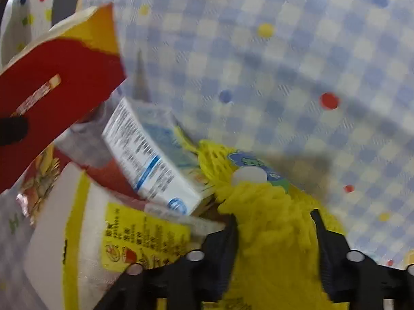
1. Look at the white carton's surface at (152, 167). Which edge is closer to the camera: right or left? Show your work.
Normal (right, down, forward): x=-0.42, y=0.04, z=-0.91
Result: the right edge
